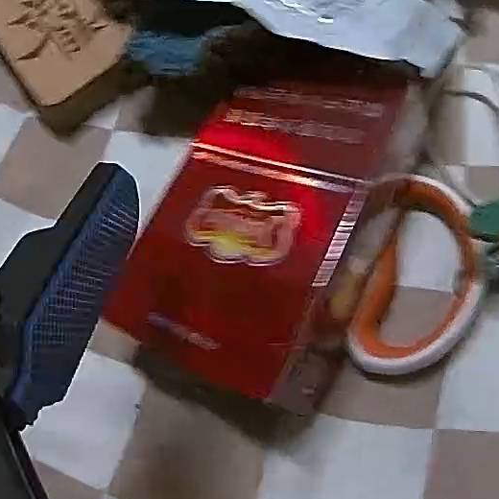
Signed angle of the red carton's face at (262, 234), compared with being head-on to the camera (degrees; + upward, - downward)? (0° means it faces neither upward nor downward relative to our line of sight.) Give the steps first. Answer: Normal (right, down, forward): x=-0.36, y=-0.38, z=-0.85
Result: 25
